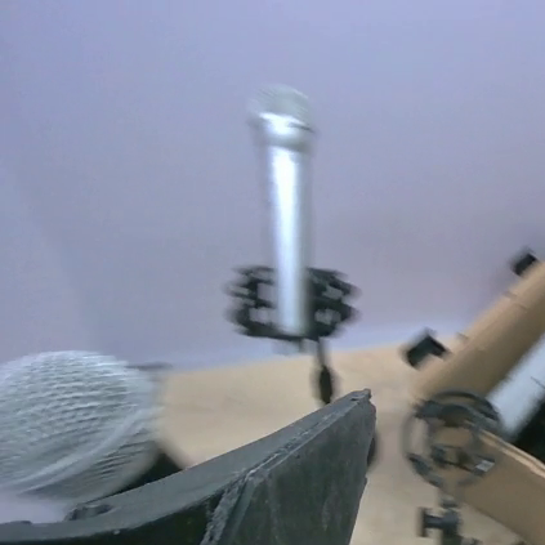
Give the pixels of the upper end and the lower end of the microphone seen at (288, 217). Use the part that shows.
(281, 85) and (296, 341)
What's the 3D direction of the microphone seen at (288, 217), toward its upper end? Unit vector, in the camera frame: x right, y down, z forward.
(-0.04, -1.00, 0.02)
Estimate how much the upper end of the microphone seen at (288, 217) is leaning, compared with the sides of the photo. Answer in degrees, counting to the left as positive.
3
